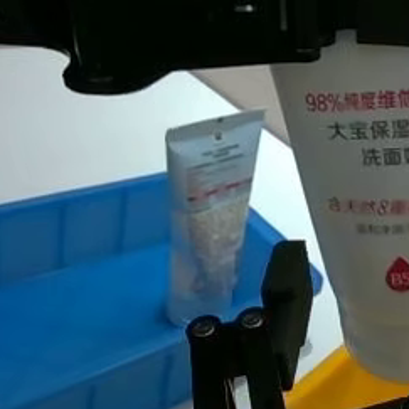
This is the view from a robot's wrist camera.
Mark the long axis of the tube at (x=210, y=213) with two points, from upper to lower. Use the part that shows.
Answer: (x=221, y=104) and (x=199, y=326)
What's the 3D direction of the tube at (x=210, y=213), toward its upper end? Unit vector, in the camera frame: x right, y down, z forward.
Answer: [0.07, -0.86, -0.50]
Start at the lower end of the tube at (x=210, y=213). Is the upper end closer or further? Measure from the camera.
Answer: Closer.
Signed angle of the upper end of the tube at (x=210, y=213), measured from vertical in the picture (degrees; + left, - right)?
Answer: -6
